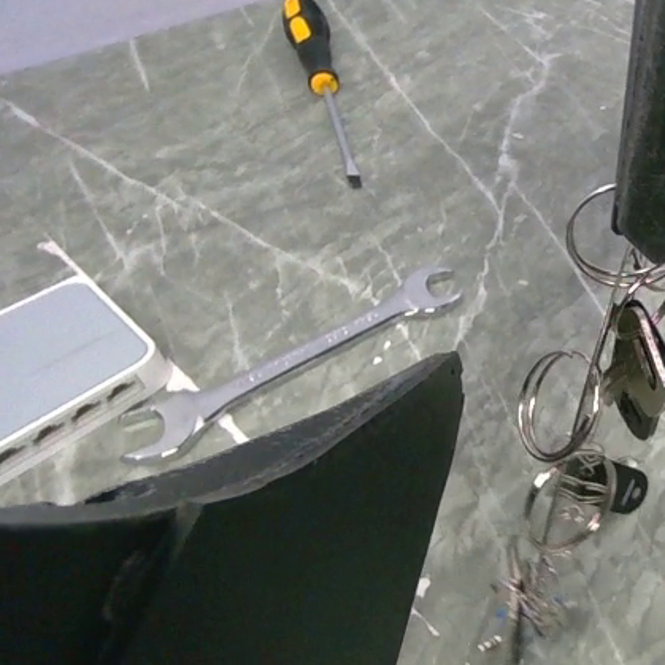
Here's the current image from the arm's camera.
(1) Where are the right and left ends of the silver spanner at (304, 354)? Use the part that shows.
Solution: (455, 276) and (118, 451)
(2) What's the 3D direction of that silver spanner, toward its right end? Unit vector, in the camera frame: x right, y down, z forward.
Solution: [0.86, -0.48, 0.17]
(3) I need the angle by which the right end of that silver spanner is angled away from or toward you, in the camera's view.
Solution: 8° away.
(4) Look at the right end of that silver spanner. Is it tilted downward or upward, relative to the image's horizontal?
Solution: Up.
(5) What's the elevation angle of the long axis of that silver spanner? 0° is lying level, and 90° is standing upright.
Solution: 0°.
